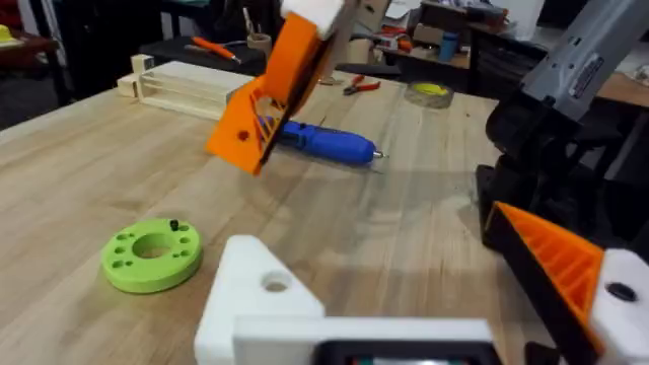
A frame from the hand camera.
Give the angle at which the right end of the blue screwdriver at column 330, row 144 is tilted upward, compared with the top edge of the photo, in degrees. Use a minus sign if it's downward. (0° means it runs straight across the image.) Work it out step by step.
Ends: right column 380, row 156; left column 280, row 132
Result: -13
